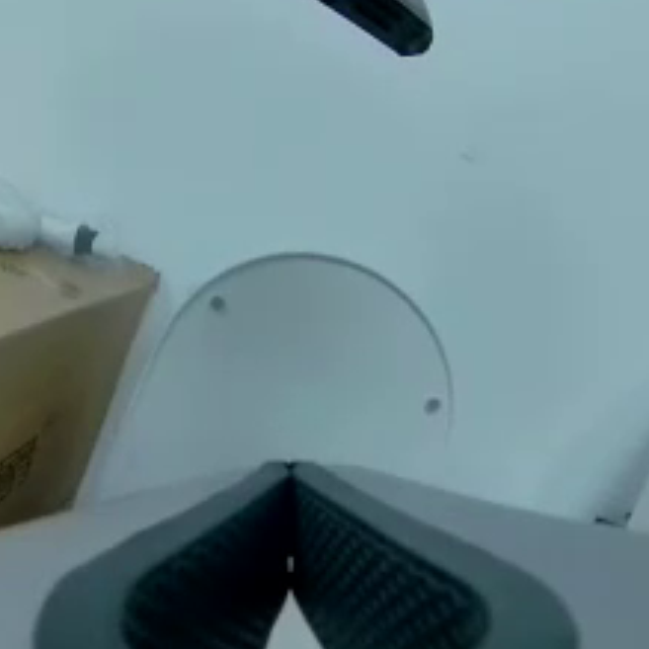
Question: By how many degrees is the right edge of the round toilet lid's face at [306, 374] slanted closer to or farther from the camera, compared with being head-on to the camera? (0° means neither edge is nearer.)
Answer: 0°

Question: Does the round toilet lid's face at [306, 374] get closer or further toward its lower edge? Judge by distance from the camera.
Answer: further

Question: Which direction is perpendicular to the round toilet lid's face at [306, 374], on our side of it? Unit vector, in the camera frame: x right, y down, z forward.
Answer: [0.03, 0.11, -0.99]

